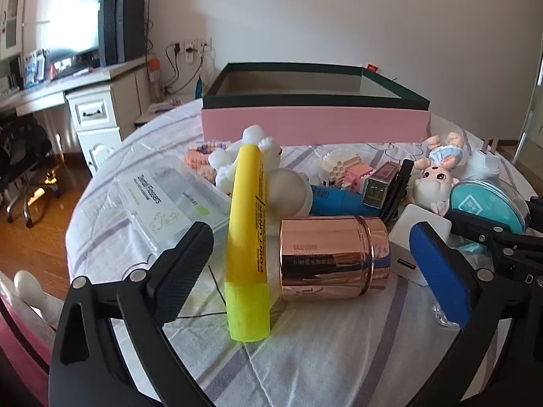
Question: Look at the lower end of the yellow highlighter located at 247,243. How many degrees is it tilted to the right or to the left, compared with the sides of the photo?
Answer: 1 deg to the left

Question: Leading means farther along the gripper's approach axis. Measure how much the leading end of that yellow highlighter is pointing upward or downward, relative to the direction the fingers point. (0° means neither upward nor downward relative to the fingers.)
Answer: 37 deg upward

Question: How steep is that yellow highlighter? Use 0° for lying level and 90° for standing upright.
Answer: 23 deg

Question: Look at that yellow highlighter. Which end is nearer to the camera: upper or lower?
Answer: the lower end

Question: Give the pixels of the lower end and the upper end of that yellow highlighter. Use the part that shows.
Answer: 249,341 and 252,144

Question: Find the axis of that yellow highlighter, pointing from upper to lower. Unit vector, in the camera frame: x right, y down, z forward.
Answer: (0.00, 0.90, -0.43)

